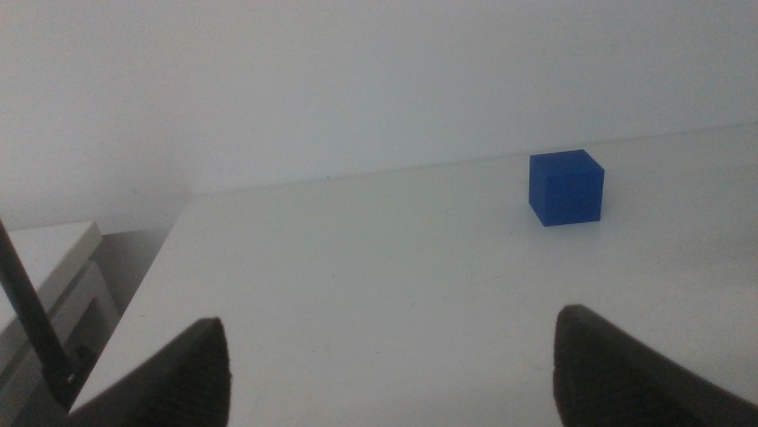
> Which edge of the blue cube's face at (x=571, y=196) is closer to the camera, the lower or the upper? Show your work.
Normal (right, down, forward): (-0.01, 0.50, -0.87)
Result: upper
